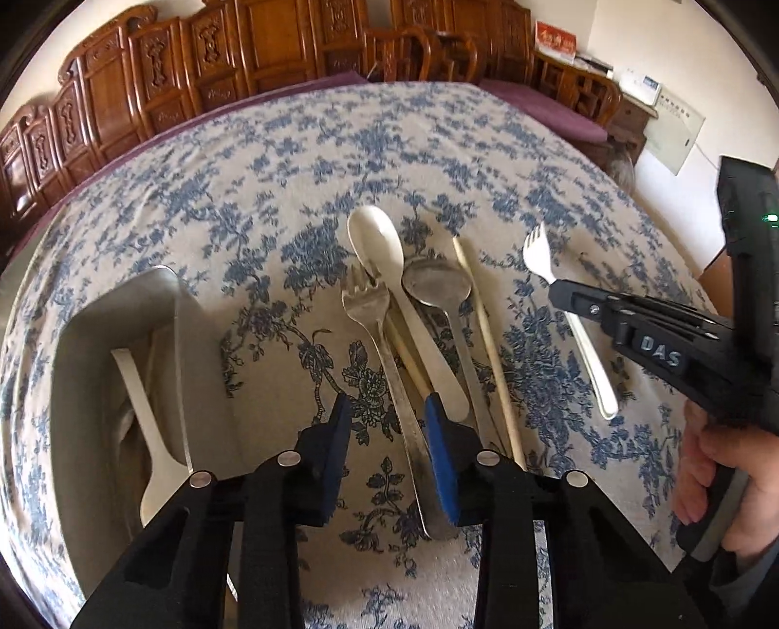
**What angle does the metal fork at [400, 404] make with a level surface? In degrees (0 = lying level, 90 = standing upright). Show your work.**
Ends: lower [445, 540]; upper [355, 265]
Axis, upper to lower (right, down, forward): x=0.29, y=0.83, z=-0.47
Up: x=0.03, y=-0.53, z=-0.85
Result: 2°.

